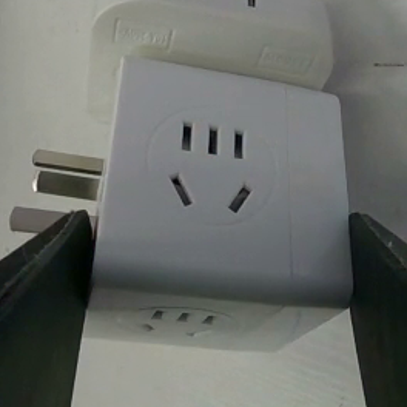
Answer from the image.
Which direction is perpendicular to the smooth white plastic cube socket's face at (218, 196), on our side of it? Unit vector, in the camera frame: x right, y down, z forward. [0.24, -0.39, -0.89]
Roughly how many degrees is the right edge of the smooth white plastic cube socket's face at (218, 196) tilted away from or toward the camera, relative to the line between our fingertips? 16 degrees away from the camera
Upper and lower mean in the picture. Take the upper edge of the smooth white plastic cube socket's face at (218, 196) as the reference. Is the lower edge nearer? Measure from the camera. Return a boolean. True
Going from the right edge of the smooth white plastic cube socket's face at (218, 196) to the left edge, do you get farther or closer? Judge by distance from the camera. Closer
